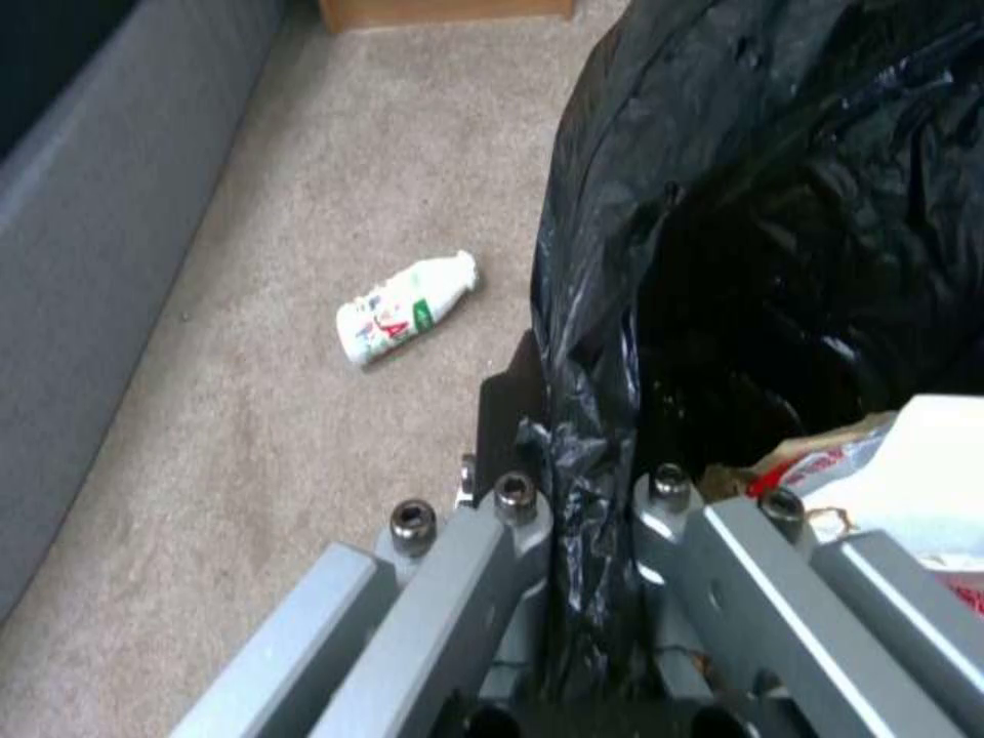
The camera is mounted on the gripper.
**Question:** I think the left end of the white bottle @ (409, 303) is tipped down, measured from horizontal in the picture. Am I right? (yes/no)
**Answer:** yes

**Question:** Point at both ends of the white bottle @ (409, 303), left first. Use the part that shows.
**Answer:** (342, 345) and (475, 262)

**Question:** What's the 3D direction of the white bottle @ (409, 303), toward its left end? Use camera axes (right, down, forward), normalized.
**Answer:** [-0.88, 0.44, -0.18]

